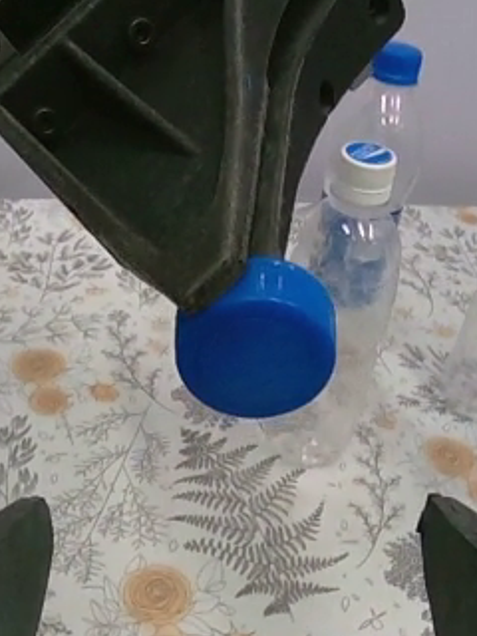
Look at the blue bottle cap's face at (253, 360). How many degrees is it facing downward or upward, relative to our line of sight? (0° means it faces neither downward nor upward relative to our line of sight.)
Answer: Down by 34 degrees.
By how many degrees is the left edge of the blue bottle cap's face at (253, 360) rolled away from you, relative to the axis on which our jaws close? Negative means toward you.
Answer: 5
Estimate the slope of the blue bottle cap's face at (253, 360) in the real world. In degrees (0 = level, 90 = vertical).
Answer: 87 degrees.
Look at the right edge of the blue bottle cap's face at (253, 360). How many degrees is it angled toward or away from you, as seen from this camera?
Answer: Toward by 5 degrees.
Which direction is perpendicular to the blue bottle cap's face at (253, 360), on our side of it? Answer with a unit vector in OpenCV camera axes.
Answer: [-0.09, 0.51, -0.86]
